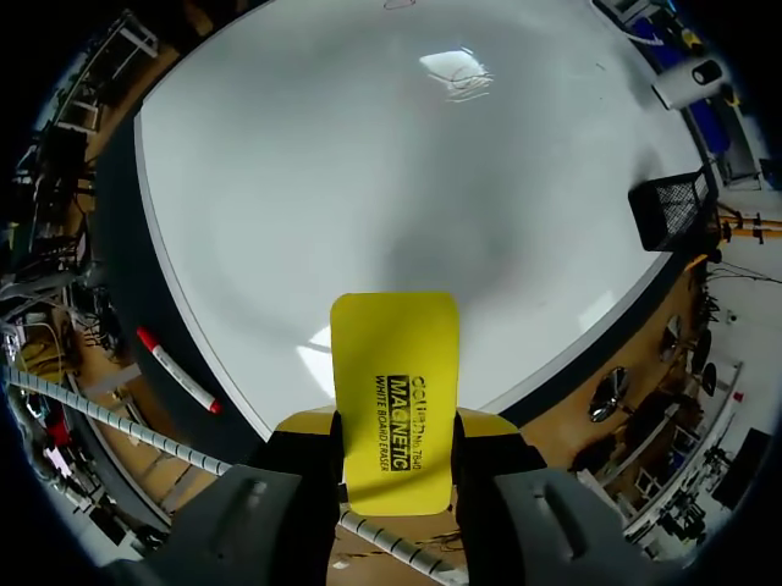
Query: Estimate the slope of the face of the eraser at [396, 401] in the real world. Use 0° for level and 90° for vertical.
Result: 11°
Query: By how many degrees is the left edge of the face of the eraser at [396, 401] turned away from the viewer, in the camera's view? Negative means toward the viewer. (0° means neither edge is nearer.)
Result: 1
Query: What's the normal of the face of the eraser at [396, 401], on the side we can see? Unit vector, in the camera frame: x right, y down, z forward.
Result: [-0.04, -0.07, -1.00]
